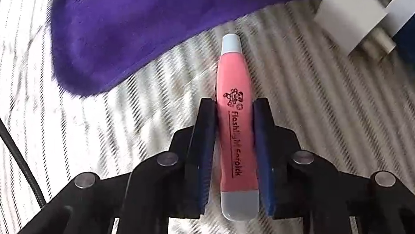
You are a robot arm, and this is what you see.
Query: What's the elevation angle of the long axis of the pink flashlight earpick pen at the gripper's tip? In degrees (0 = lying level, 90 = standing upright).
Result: 6°
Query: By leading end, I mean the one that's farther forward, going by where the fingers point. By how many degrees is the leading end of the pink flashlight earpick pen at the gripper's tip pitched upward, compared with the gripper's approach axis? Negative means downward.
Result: 41
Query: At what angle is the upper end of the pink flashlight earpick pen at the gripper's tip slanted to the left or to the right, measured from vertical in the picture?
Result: 3° left
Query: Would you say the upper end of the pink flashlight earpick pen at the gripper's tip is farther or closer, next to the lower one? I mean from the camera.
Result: Farther
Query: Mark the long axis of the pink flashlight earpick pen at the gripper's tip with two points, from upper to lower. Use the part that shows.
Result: column 230, row 33 and column 242, row 221
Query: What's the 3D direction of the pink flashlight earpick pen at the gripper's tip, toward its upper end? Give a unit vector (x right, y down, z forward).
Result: x=-0.01, y=-0.95, z=0.30
